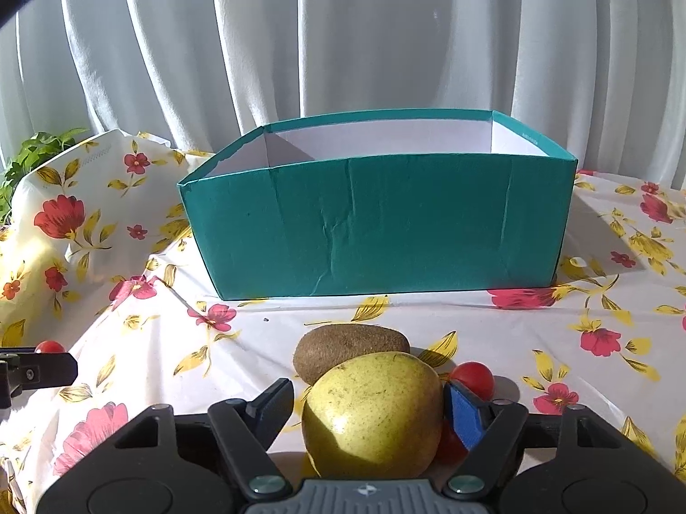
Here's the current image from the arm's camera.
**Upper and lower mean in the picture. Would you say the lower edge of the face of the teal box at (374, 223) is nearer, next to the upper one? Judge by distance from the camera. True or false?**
false

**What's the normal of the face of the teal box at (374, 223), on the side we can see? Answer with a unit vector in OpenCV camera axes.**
[-0.09, 0.55, -0.83]

